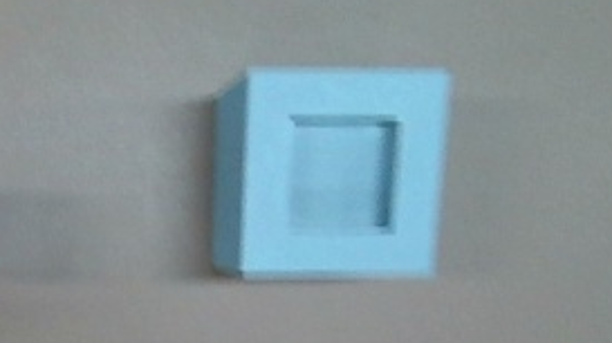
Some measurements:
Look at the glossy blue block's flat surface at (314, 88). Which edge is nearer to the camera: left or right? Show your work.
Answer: Normal (right, down, forward): (0.23, 0.04, -0.97)
Result: The left edge
